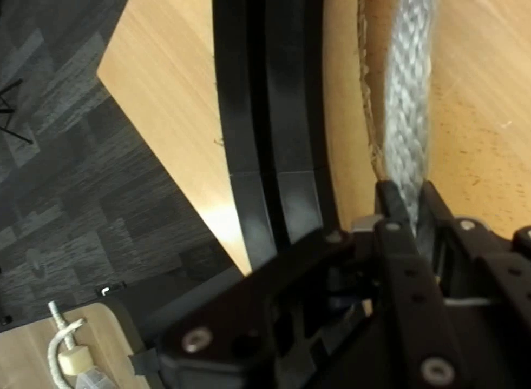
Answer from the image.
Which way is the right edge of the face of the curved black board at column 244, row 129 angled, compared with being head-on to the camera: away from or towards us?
towards
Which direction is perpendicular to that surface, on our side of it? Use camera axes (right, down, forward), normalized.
(-0.50, 0.22, -0.84)
